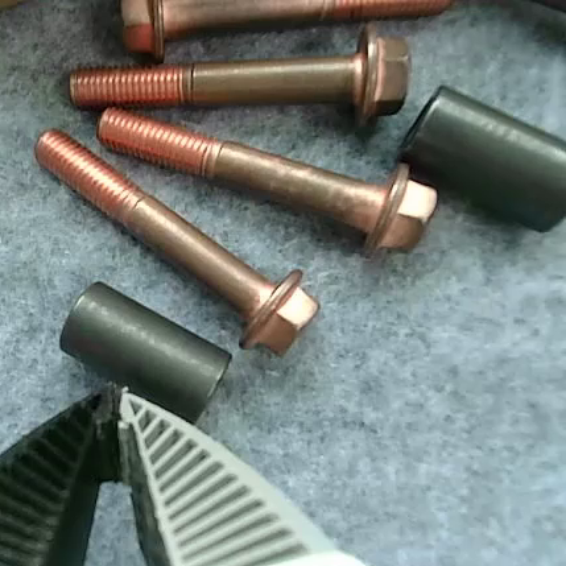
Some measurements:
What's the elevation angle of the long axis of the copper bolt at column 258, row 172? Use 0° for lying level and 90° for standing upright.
6°.
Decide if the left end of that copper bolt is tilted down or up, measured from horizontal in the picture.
Up.
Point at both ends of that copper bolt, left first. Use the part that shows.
column 99, row 120 and column 426, row 226
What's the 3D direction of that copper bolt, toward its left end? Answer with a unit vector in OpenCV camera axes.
[-0.93, -0.36, 0.06]
